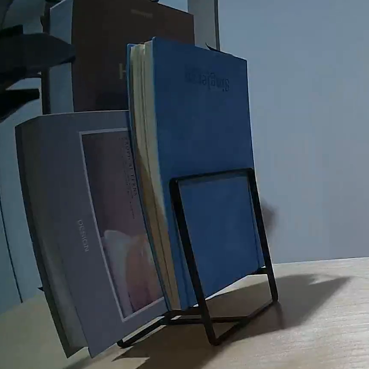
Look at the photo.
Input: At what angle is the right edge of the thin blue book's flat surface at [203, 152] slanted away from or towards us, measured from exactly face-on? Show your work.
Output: Normal (right, down, forward): [0.70, -0.04, -0.71]
Result: away by 47 degrees
